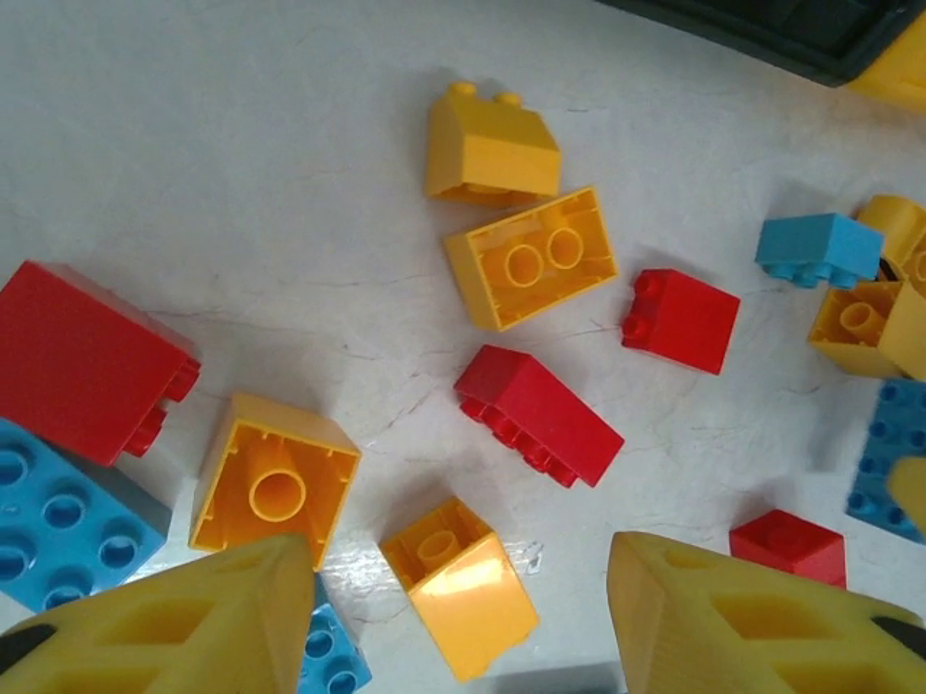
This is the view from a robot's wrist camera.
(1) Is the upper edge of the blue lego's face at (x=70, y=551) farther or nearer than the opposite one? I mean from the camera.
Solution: nearer
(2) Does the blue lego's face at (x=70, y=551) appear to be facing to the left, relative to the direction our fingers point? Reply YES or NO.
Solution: NO
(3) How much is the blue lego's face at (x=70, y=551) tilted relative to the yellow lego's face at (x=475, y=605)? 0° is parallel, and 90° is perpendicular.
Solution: 2 degrees
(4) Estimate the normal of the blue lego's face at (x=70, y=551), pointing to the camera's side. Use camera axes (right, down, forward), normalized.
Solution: [0.41, 0.07, -0.91]
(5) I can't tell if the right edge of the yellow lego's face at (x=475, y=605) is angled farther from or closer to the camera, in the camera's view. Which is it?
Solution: farther
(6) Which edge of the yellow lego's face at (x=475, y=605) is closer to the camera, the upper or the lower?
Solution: upper
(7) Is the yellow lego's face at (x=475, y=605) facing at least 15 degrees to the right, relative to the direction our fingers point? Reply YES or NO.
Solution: YES
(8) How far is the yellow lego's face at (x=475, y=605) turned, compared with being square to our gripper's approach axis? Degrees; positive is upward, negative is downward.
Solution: 20
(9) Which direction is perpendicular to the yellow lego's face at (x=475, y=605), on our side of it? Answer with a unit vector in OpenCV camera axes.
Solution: [0.40, 0.09, -0.91]
